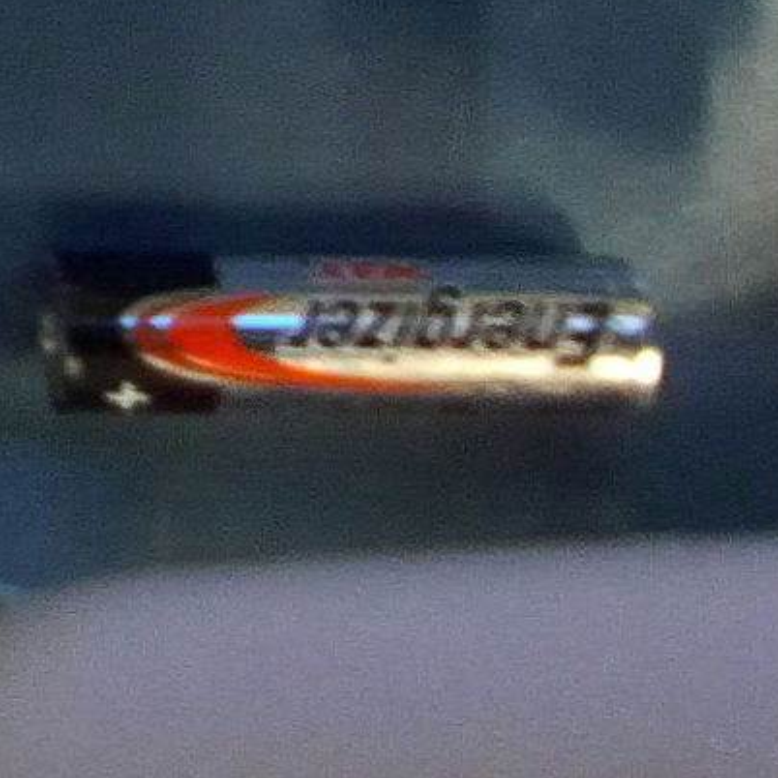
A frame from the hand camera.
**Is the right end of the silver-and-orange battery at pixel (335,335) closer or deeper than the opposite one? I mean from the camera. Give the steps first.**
Ends: right (659,338); left (41,332)
Axis, left to right (right, down, forward): (0.97, -0.02, 0.25)
Result: deeper

